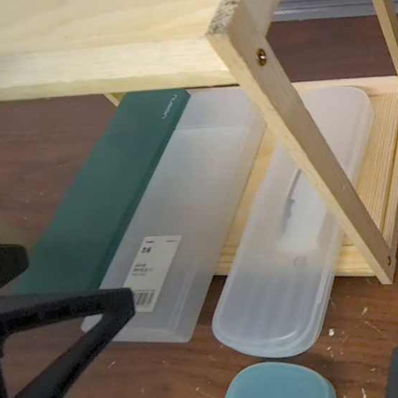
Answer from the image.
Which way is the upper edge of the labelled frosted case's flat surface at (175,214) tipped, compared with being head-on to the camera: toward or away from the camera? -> away
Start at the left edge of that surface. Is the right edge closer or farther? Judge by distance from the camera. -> closer
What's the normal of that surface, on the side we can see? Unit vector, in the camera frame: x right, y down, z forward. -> (-0.49, -0.56, -0.67)
